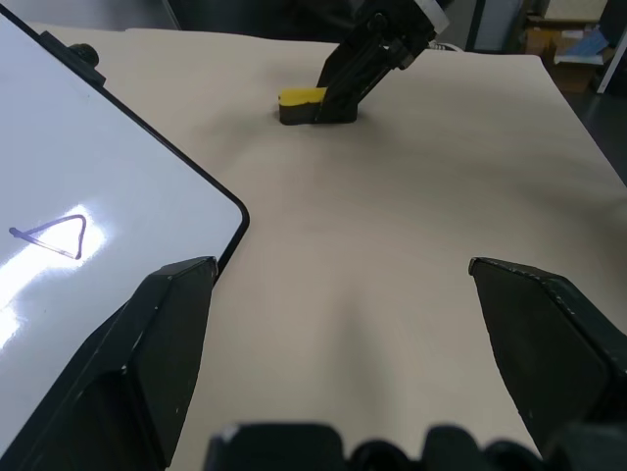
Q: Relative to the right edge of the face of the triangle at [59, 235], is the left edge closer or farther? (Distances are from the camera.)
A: Closer.
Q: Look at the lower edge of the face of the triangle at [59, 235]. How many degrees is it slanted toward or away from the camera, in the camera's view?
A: Toward by 30°.
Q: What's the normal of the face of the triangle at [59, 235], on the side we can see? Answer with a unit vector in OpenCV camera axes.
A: (0.62, -0.49, -0.61)
